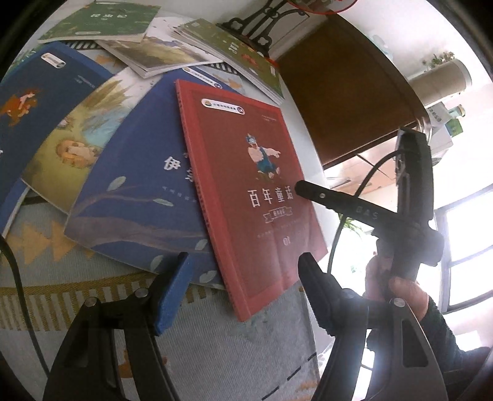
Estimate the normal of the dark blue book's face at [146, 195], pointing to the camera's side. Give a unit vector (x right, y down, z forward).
[0.64, -0.30, -0.70]
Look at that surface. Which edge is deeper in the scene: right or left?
Right.
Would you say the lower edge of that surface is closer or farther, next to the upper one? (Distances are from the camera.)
Closer.
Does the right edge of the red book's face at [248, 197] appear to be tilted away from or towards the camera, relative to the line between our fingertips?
Away.
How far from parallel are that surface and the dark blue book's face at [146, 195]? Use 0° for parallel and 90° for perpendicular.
2°.
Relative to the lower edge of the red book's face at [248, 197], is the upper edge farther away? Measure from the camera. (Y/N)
Y
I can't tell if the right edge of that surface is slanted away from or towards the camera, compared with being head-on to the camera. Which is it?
Away.
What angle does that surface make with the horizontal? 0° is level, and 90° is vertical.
1°.
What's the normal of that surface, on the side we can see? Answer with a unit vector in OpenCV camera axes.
[0.63, -0.28, -0.73]
